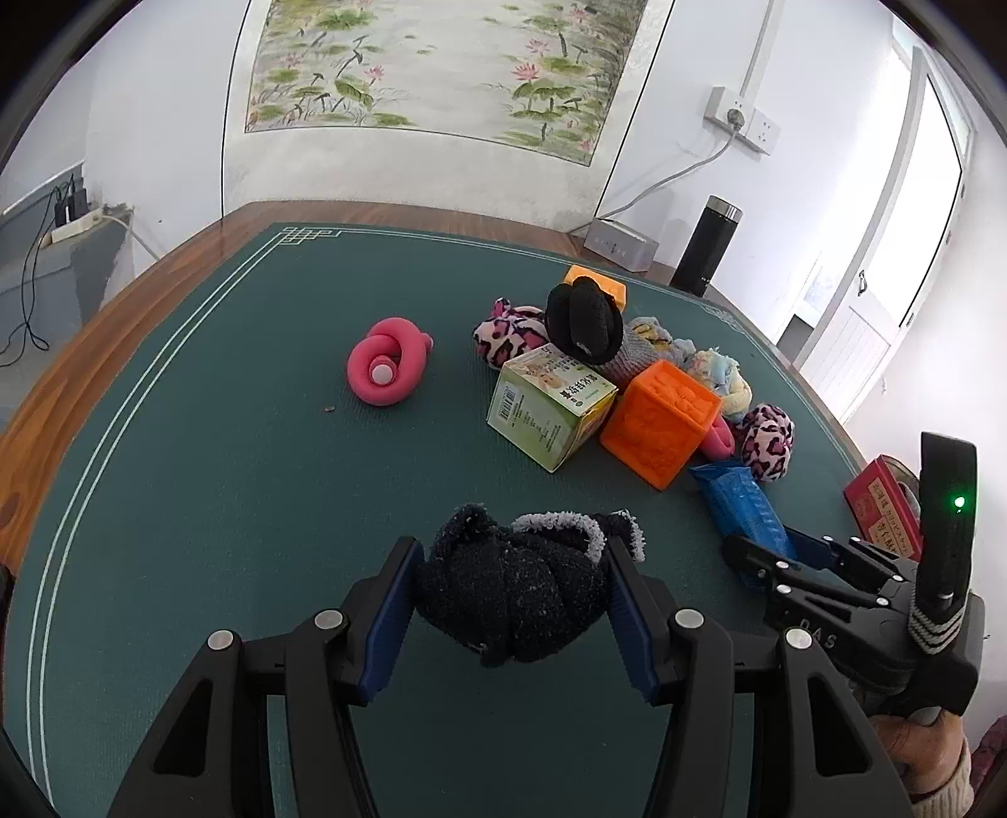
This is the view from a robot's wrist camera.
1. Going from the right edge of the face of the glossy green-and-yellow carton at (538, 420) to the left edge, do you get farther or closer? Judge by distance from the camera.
farther
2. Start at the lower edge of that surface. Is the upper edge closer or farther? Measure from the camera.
closer
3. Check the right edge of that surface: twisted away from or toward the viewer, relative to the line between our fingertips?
toward
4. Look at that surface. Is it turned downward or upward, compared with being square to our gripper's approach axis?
down
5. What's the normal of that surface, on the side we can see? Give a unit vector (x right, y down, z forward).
[-0.63, 0.37, -0.68]
